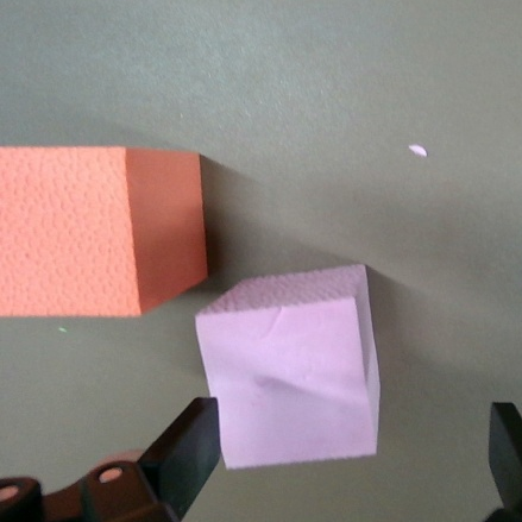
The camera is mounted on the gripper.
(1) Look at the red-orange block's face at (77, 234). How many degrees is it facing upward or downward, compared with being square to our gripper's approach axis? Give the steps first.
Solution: Normal (right, down, forward): [-0.26, 0.20, -0.94]
Fingers: [0.26, -0.11, 0.96]
Result: down by 6°
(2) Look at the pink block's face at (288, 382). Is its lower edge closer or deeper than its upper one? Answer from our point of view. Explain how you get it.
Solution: Normal (right, down, forward): [-0.26, 0.19, -0.95]
Result: deeper
